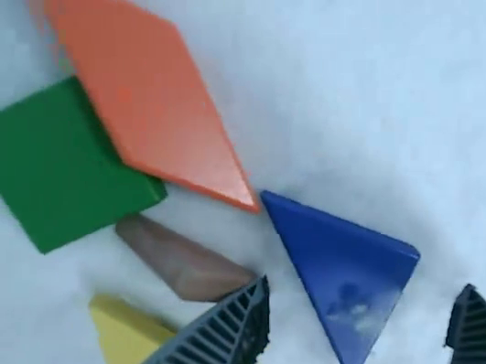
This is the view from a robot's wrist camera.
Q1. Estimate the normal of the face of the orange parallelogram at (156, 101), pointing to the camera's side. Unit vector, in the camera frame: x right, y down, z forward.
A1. (0.30, 0.03, -0.95)

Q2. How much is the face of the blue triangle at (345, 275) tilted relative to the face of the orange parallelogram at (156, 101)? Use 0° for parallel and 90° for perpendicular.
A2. 23 deg.

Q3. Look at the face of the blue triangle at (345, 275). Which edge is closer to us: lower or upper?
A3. Upper.

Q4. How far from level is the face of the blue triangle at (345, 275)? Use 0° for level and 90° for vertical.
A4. 0 deg.

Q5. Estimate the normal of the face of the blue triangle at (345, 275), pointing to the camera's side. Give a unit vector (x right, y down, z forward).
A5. (-0.04, 0.23, -0.97)

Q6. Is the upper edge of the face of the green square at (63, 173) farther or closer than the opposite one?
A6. Closer.

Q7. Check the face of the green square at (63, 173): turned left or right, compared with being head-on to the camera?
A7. Left.

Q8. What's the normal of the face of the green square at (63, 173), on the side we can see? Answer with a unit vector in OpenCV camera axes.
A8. (-0.07, 0.21, -0.98)

